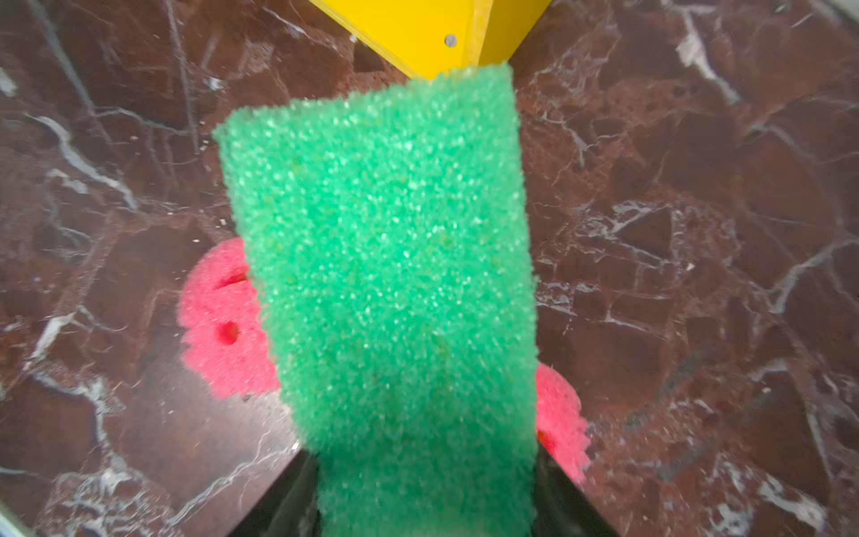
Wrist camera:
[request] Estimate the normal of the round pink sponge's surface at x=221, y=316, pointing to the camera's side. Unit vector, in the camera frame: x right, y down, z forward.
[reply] (0.03, -0.06, -1.00)
